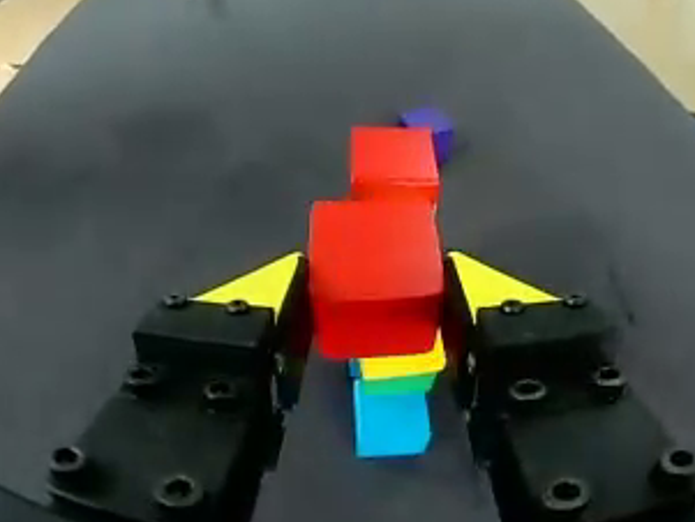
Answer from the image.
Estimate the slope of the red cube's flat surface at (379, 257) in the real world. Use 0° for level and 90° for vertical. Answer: 4°
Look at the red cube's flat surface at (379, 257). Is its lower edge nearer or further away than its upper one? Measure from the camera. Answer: Nearer
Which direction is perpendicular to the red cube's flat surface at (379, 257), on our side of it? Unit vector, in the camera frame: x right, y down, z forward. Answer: x=-0.05, y=-0.63, z=-0.77
